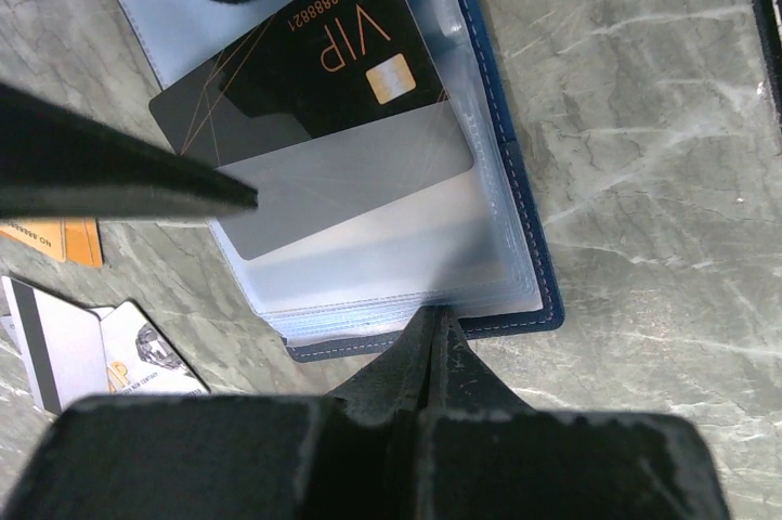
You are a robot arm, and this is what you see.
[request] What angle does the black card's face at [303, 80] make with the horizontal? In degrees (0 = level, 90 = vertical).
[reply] 3°
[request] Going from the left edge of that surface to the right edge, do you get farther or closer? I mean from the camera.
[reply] closer
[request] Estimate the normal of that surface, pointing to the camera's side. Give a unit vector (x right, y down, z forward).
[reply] (-0.34, 0.42, -0.84)
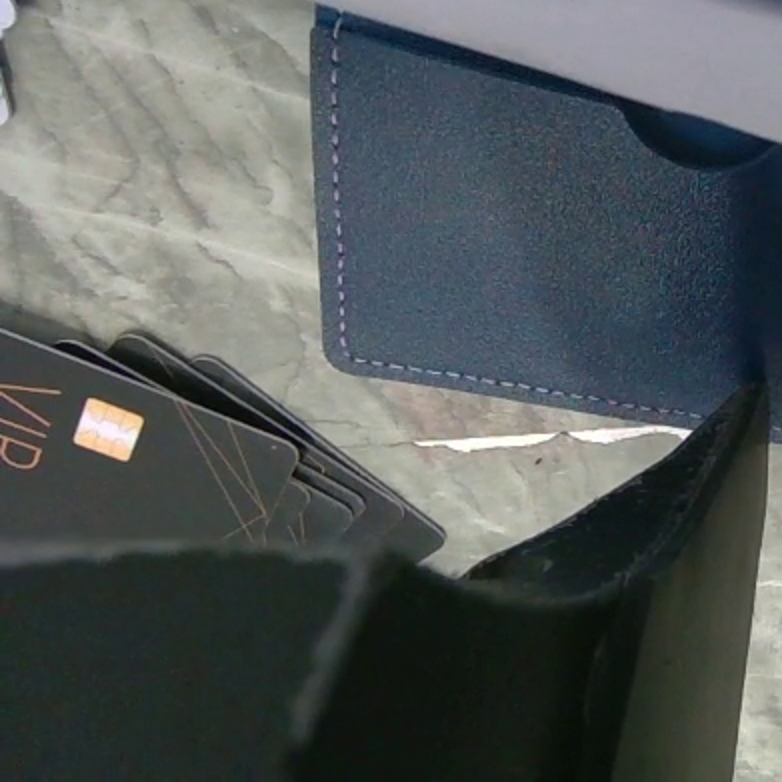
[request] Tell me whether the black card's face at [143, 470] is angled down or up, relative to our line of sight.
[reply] down
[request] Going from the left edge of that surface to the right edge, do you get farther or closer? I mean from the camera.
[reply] closer
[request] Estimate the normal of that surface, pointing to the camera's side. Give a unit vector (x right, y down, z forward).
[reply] (-0.31, 0.56, -0.77)
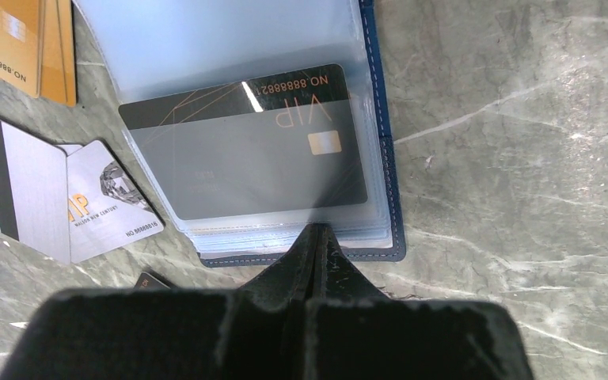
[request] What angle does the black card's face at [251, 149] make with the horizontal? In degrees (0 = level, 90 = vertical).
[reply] 6°
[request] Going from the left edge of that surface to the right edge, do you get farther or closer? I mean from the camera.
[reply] closer
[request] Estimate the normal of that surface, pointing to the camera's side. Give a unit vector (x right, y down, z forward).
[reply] (-0.21, 0.51, -0.83)
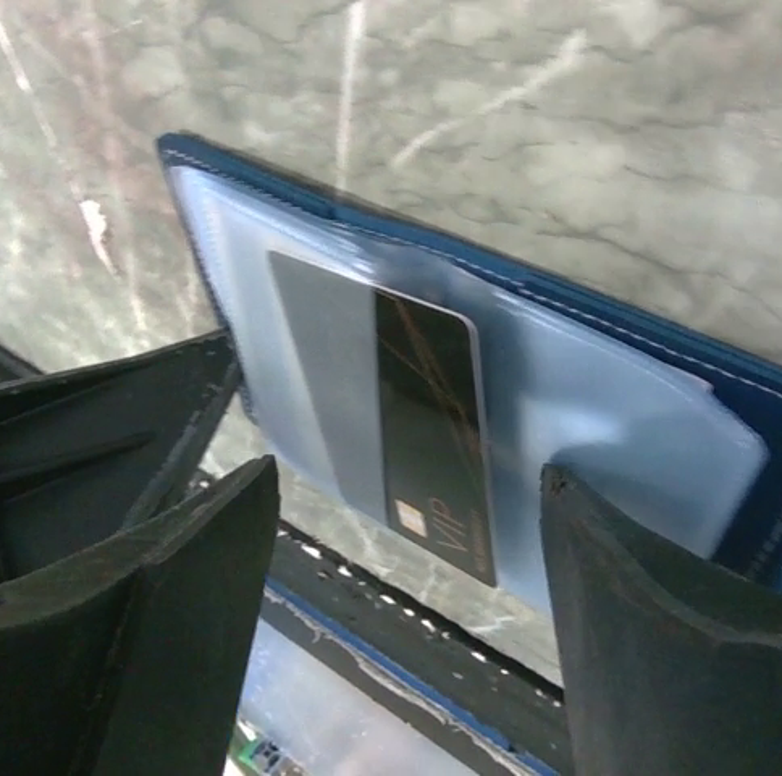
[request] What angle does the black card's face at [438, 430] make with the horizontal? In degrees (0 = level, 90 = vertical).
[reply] 4°
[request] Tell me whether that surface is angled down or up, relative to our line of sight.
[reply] down
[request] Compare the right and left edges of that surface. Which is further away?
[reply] the left edge
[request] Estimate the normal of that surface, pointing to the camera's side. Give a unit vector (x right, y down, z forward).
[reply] (-0.57, 0.61, -0.56)
